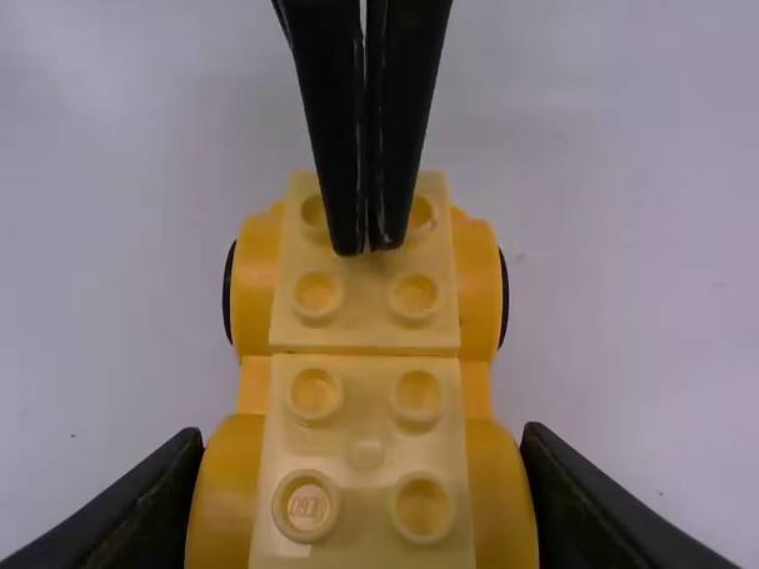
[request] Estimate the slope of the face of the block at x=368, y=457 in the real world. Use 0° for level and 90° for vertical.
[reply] 3 degrees
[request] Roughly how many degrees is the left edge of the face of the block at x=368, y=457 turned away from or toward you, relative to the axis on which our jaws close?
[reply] 0 degrees
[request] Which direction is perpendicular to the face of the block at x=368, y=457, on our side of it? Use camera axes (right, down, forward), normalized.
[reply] [0.02, -0.43, -0.90]
